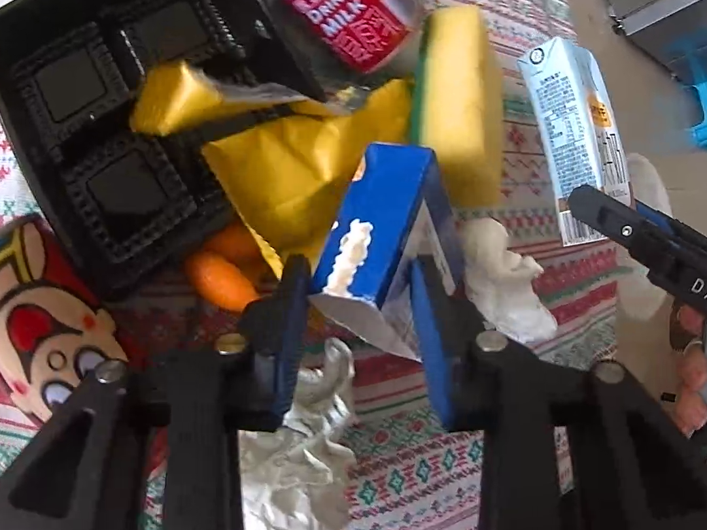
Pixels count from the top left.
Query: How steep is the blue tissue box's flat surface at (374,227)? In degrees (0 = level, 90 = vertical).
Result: 49°
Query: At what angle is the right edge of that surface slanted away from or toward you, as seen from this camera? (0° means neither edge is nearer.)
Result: Toward by 13°
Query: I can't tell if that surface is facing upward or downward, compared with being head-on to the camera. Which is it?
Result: Up
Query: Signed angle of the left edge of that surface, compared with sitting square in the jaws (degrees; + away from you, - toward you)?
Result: 14
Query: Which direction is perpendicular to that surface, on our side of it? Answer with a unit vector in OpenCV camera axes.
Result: (-0.24, -0.45, -0.86)
